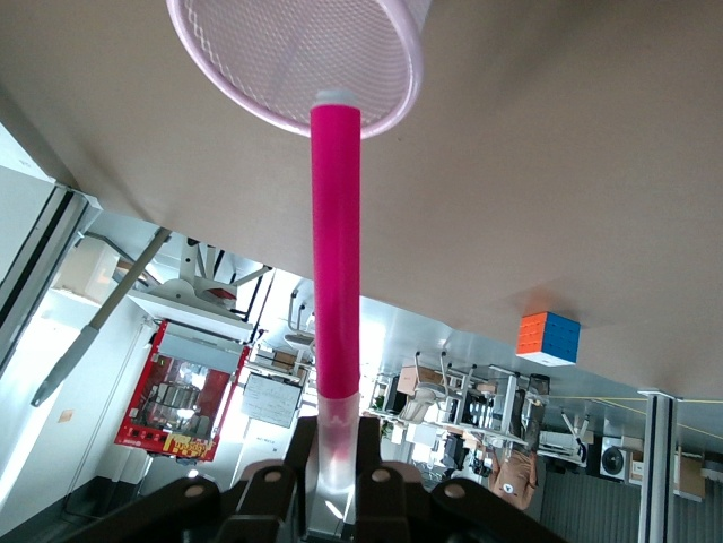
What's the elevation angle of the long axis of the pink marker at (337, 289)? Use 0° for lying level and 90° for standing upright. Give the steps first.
Ends: upper (337, 92); lower (337, 491)
Axis, lower to upper (right, down, forward): [0.01, -0.99, -0.17]
Up: [-0.25, 0.92, -0.32]
Result: 58 deg
